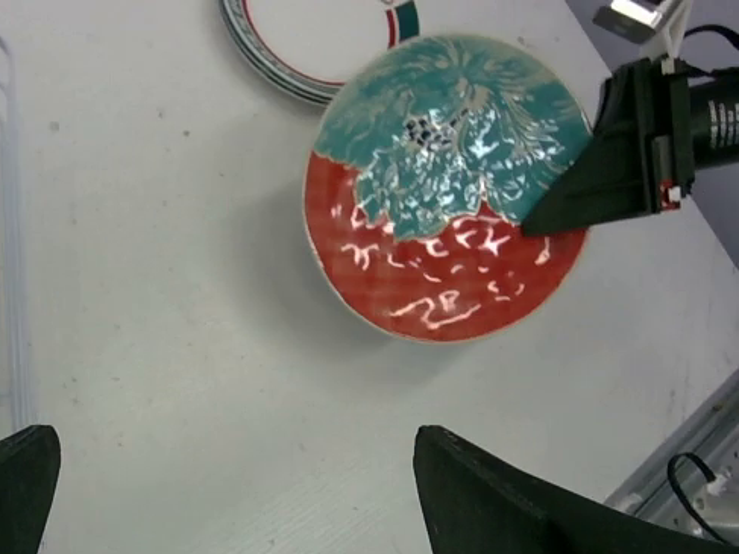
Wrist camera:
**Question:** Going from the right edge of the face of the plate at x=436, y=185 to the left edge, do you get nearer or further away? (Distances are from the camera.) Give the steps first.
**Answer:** Normal (right, down, forward): x=0.28, y=0.04, z=-0.96
Result: nearer

